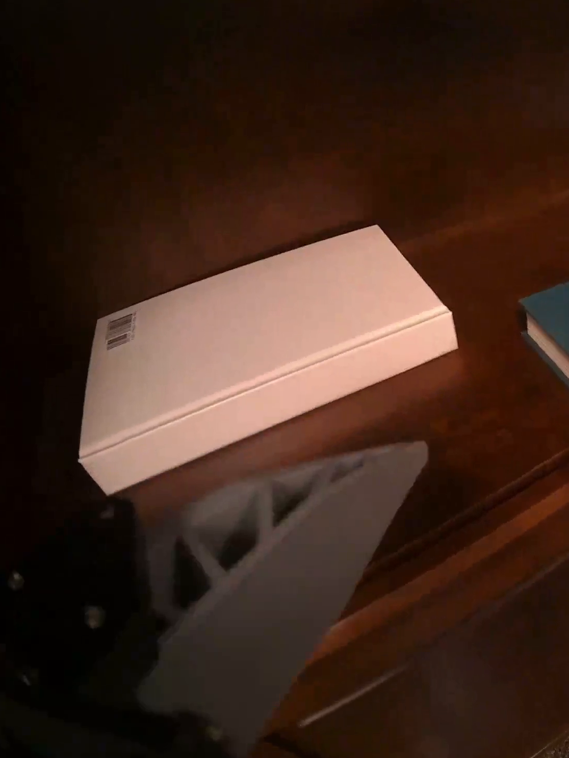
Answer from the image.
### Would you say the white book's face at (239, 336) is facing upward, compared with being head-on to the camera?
Yes.

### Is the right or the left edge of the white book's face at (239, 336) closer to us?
Right.

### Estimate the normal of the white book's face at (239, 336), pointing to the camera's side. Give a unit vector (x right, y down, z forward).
(-0.33, -0.72, -0.61)

